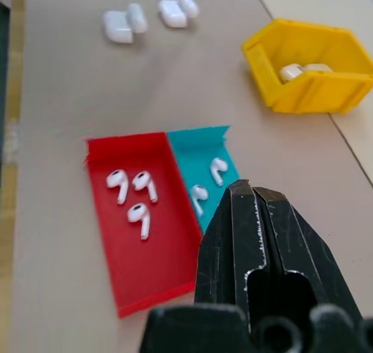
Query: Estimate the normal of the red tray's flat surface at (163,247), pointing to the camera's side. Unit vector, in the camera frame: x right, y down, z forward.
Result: (0.16, -0.54, -0.83)
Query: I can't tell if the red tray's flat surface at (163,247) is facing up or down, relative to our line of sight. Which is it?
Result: Up
